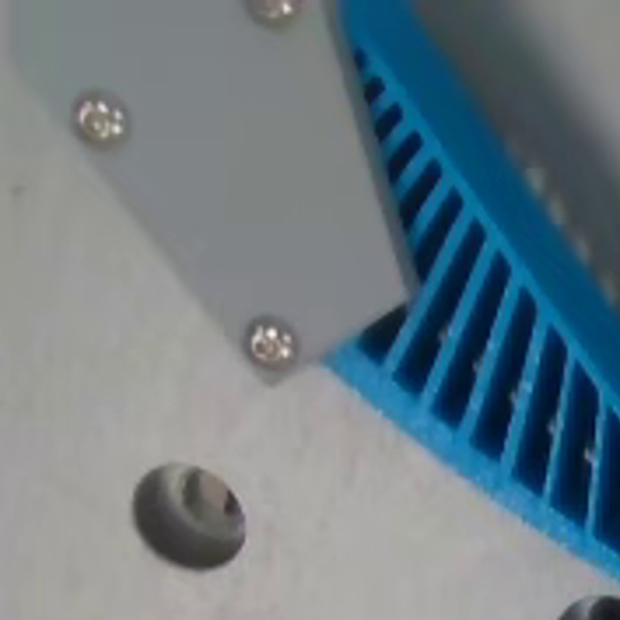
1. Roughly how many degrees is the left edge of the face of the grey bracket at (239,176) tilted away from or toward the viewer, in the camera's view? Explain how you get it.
Normal (right, down, forward): x=-0.29, y=0.23, z=-0.93
Result: 19° away.
